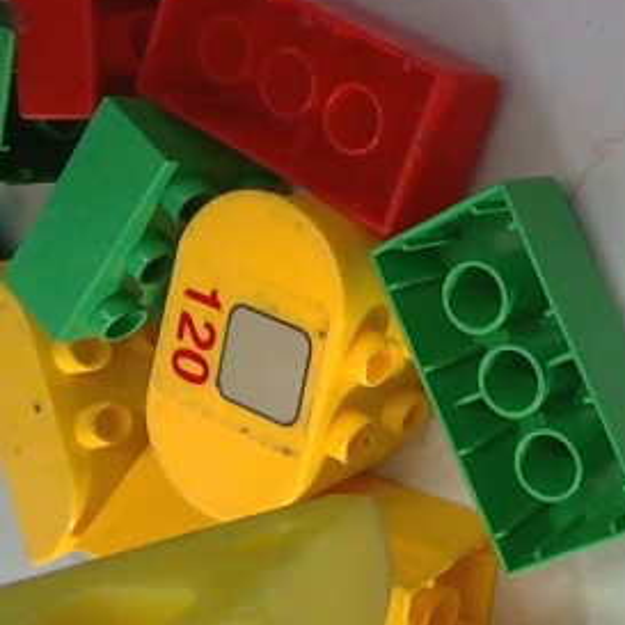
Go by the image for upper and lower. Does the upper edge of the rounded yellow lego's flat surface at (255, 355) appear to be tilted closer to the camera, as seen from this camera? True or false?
true
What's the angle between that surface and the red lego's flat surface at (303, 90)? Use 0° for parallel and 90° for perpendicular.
3 degrees
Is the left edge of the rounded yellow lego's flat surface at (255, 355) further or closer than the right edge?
further
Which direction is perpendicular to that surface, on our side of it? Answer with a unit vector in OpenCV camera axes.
x=-0.66, y=0.16, z=-0.73
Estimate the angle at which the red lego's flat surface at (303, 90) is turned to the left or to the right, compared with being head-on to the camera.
left by 41 degrees
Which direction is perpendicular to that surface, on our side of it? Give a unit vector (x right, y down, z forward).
x=-0.65, y=0.11, z=-0.75
